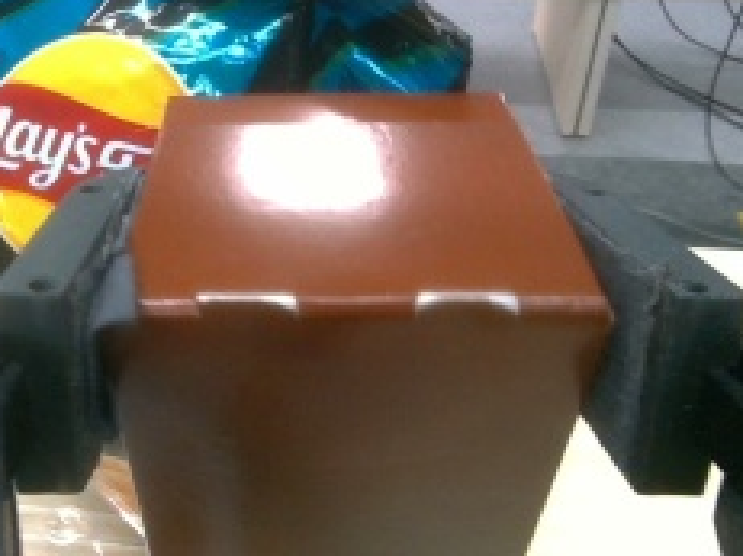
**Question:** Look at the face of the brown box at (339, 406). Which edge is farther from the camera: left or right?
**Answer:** right

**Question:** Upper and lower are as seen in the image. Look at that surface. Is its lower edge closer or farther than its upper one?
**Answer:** farther

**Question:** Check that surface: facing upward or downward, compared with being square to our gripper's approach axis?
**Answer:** down

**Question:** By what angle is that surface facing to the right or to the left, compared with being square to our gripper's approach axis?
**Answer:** 4 degrees right

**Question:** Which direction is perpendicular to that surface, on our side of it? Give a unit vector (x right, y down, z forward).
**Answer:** (0.19, 0.62, -0.76)

